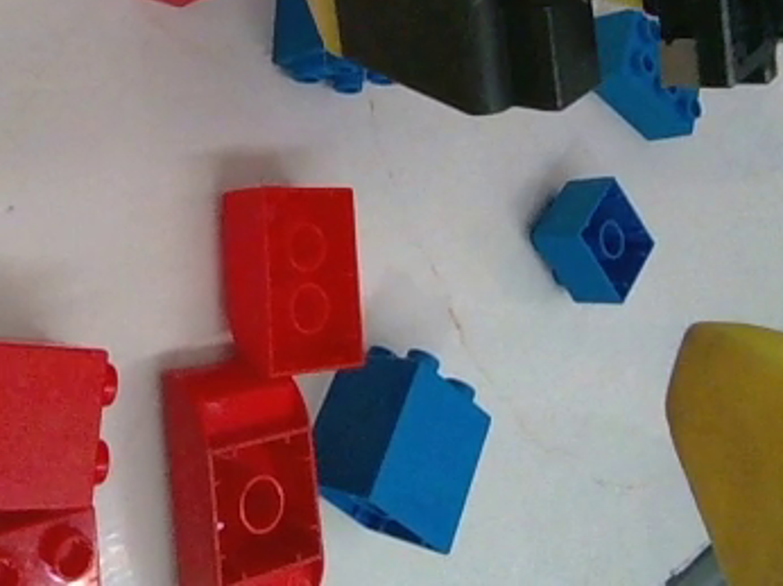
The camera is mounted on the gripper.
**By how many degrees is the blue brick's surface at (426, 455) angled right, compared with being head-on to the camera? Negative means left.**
45

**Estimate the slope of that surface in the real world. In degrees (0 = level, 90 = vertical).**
1 deg.

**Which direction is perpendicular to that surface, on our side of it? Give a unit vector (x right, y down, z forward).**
(0.68, 0.01, -0.73)

